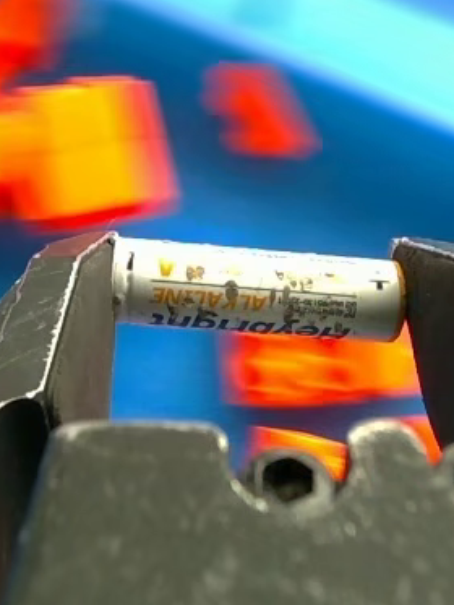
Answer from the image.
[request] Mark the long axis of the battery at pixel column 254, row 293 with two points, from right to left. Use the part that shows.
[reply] column 405, row 306 and column 107, row 280
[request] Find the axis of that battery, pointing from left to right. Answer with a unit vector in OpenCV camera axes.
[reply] x=0.99, y=0.08, z=0.10
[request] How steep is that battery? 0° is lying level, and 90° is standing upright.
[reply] 4°
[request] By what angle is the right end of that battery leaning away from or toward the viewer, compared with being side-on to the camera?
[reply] away by 8°
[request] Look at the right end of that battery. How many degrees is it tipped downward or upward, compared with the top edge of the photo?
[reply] down by 5°
